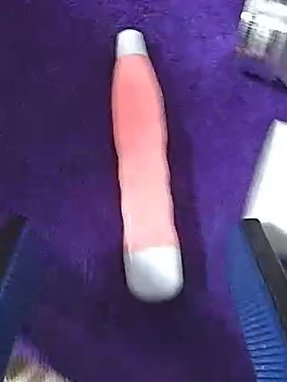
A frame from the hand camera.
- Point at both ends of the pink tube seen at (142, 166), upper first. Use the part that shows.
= (128, 29) and (155, 302)
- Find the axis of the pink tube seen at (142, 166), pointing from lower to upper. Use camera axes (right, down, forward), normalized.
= x=-0.10, y=-0.95, z=0.29
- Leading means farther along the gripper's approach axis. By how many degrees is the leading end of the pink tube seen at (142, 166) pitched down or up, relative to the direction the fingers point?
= 48° up
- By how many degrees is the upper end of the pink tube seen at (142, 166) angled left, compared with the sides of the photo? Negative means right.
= 6
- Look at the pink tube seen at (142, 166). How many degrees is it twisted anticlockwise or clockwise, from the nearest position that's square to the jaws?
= 7° anticlockwise
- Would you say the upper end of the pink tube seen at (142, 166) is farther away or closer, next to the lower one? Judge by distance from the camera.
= farther away
